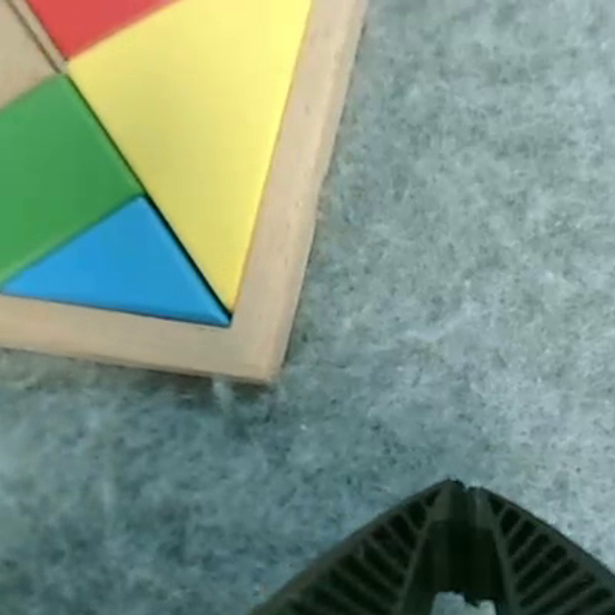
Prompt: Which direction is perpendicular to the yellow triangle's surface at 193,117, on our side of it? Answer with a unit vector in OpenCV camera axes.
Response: x=-0.22, y=-0.27, z=-0.94

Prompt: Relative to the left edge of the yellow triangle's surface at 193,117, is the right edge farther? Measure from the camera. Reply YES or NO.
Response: NO

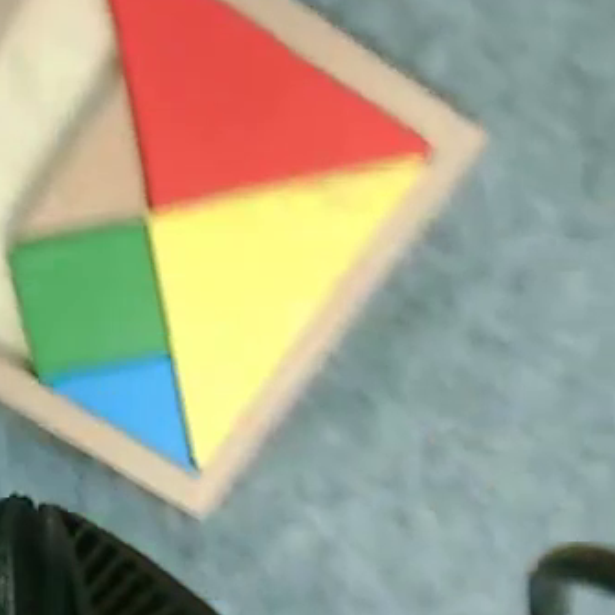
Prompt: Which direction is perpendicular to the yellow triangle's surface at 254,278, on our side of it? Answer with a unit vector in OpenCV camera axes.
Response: x=0.25, y=0.21, z=-0.95

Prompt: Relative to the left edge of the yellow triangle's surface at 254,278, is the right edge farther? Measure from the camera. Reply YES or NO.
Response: YES

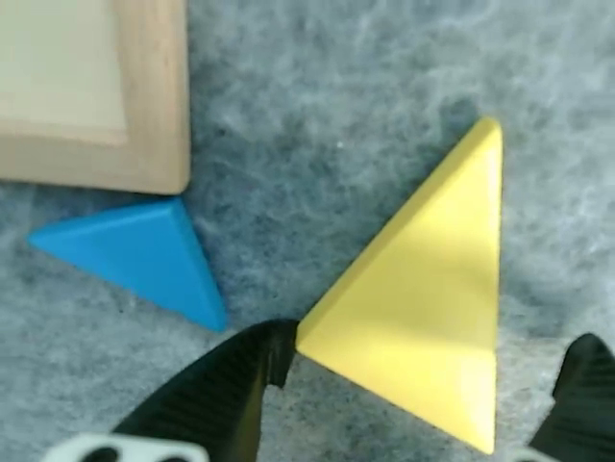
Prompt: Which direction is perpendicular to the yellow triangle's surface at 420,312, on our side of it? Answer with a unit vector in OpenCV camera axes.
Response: x=-0.06, y=0.42, z=-0.91

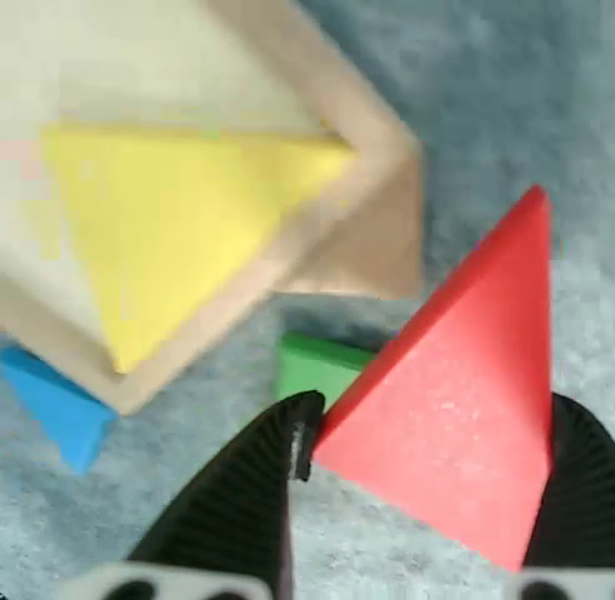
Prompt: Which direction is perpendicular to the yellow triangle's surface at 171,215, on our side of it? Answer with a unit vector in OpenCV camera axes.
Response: x=-0.25, y=0.56, z=-0.79

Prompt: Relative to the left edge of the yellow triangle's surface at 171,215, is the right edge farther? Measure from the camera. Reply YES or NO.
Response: NO

